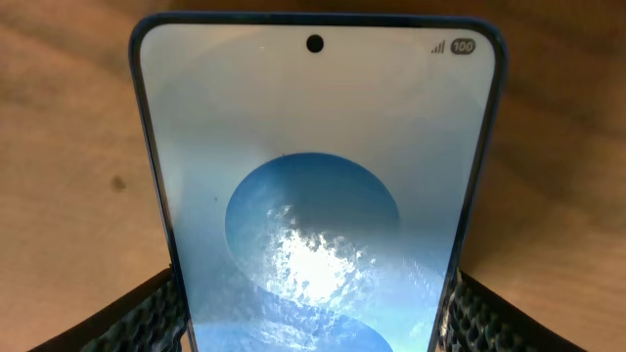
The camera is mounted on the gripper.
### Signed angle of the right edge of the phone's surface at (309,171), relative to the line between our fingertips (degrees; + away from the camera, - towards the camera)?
-2

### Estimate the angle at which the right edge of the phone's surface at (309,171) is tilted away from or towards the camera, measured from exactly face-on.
3 degrees towards

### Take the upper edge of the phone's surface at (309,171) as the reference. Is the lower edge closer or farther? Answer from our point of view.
farther

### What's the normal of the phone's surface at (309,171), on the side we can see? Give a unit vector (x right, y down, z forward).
x=-0.04, y=0.40, z=-0.92

